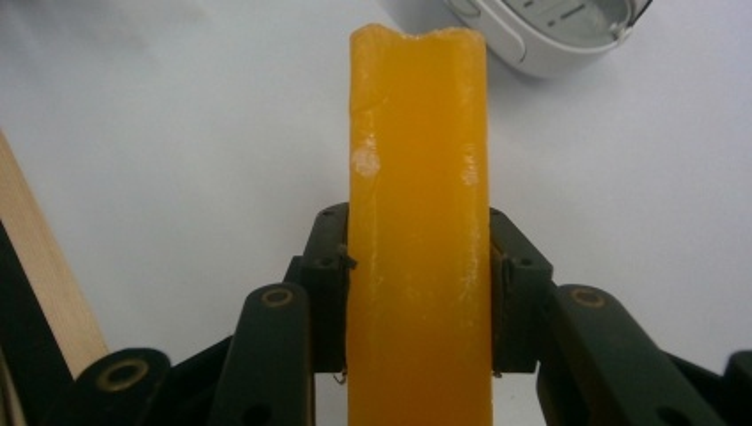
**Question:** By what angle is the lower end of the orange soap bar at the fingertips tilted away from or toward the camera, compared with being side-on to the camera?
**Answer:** toward the camera by 4 degrees

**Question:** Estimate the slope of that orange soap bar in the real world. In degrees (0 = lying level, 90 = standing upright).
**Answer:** 9 degrees

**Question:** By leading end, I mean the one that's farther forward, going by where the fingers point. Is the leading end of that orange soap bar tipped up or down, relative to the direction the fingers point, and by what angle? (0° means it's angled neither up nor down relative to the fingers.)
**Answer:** up by 67 degrees

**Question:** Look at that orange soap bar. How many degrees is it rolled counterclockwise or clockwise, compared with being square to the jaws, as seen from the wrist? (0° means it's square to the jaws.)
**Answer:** counterclockwise by 2 degrees

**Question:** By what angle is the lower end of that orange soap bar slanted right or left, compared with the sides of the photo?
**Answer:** right by 2 degrees

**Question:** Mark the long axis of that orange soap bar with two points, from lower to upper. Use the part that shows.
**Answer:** (426, 425) and (410, 21)

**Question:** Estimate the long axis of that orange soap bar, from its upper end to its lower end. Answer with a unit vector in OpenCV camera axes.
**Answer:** x=0.03, y=1.00, z=-0.08

